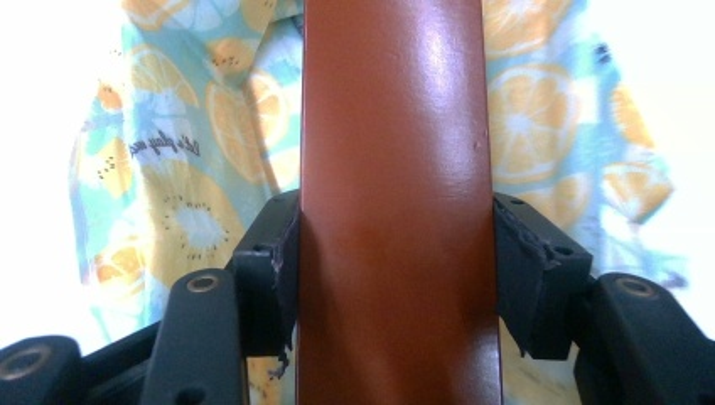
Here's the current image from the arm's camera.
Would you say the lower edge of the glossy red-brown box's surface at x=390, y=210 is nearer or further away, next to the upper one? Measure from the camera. Nearer
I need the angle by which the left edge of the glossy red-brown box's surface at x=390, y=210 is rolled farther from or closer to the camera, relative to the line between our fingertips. Farther from the camera by 1 deg
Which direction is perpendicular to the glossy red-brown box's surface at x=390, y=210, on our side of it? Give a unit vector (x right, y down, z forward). [0.00, -0.17, -0.99]
